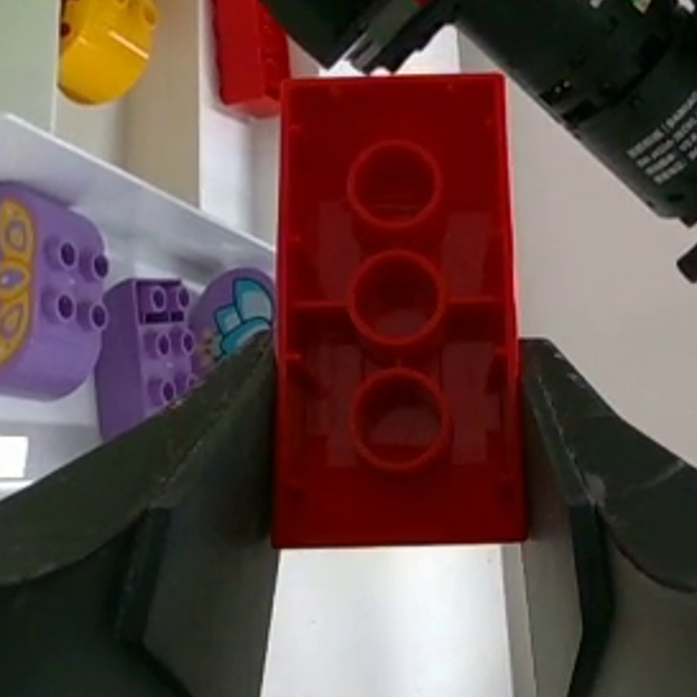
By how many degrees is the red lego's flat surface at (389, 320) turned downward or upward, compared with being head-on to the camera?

up by 12°

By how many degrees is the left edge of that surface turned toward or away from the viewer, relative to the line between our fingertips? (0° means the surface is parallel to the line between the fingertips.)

0°

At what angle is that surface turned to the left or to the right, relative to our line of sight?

left by 5°

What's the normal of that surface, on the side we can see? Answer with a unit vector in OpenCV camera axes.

[-0.12, -0.19, -0.98]

